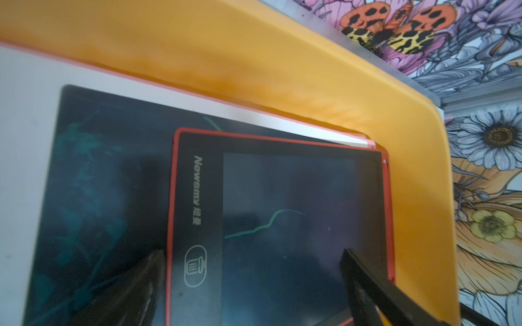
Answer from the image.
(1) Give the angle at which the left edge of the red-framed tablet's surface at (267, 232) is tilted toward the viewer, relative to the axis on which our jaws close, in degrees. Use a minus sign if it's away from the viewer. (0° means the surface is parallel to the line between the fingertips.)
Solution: 29
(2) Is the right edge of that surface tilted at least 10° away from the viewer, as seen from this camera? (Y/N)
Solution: Y
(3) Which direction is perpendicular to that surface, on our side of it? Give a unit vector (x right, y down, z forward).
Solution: x=0.51, y=-0.08, z=-0.86
